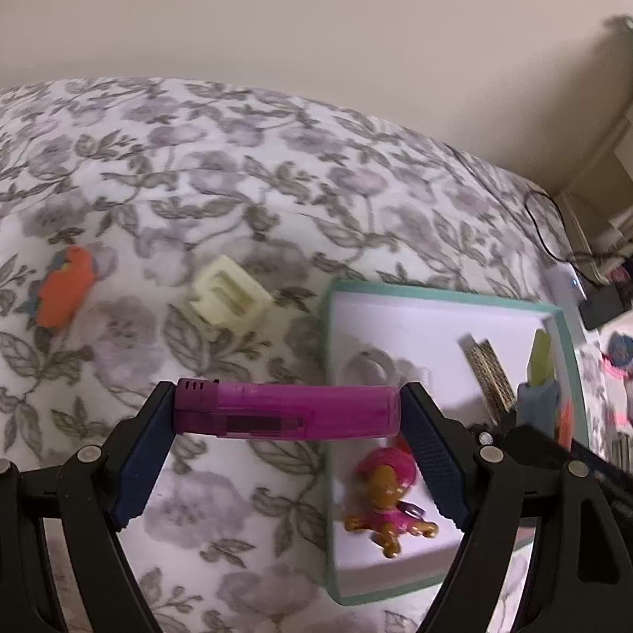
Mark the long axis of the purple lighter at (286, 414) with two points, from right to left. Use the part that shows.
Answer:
(400, 413) and (173, 405)
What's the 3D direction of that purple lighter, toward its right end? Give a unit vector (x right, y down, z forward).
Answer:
[0.99, 0.05, 0.14]
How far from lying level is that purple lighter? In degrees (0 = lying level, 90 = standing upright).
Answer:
7 degrees
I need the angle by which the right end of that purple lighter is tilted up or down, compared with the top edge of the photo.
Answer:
down by 2 degrees
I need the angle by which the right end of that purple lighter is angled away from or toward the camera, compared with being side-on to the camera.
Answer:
away by 4 degrees
